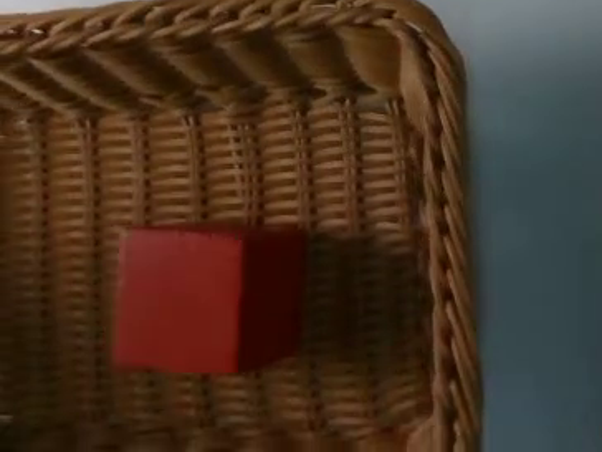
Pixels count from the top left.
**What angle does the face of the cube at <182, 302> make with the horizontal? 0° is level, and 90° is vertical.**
2 deg

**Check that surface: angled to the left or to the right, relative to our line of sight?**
left

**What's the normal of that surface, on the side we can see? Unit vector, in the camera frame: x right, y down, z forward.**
x=-0.38, y=0.03, z=-0.92

